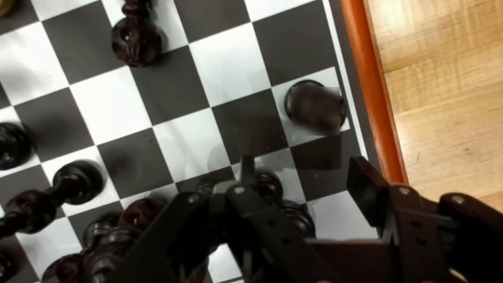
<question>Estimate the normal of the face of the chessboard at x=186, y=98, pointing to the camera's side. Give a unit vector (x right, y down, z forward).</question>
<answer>(-0.03, 0.21, -0.98)</answer>
